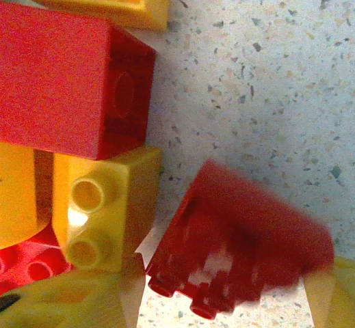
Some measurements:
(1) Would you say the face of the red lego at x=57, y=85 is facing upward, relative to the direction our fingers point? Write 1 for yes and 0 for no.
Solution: 1
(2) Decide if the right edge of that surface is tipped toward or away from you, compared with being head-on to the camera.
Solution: Toward me
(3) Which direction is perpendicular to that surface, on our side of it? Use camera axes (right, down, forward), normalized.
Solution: x=-0.23, y=0.20, z=-0.95
